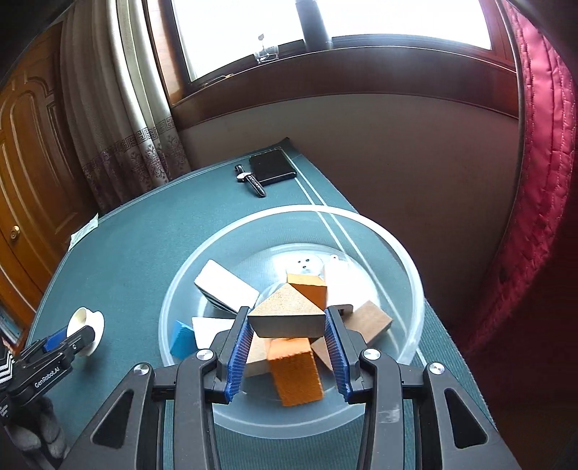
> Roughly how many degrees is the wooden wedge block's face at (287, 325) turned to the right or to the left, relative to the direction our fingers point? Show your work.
Normal (right, down, forward): [-0.01, 0.54, -0.84]
Fingers: [0.01, -0.17, 0.99]
Result: 0 deg
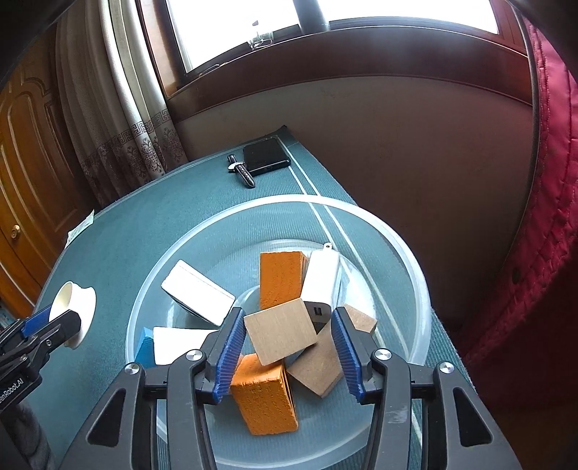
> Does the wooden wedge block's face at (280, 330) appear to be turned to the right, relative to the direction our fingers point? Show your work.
Normal (right, down, forward): [0.34, -0.37, -0.86]
Fingers: [0.01, -0.17, 0.99]
Result: yes
